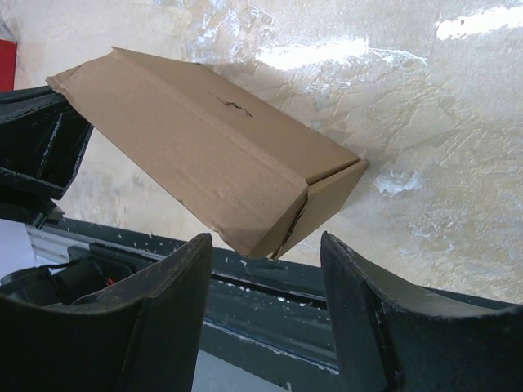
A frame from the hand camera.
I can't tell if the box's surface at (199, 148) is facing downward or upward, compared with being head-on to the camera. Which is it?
Up.
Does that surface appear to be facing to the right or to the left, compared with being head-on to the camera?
Left.
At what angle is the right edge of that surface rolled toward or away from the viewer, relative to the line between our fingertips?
Toward by 6°.
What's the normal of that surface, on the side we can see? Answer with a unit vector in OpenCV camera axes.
[-0.13, -0.44, -0.89]
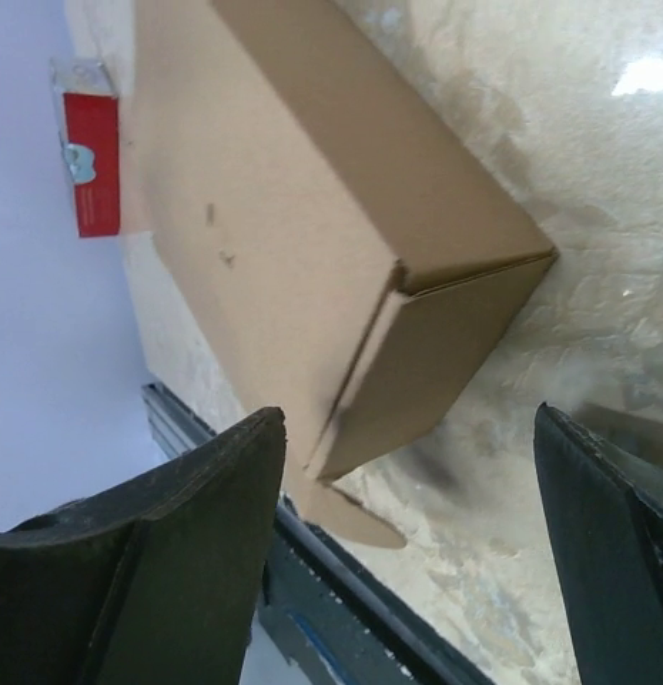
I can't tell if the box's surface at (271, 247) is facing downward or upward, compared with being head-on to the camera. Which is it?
Down.
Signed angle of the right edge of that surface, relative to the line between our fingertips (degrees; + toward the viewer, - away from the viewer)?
51
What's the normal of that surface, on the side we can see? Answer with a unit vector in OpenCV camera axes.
[-0.85, 0.22, -0.47]
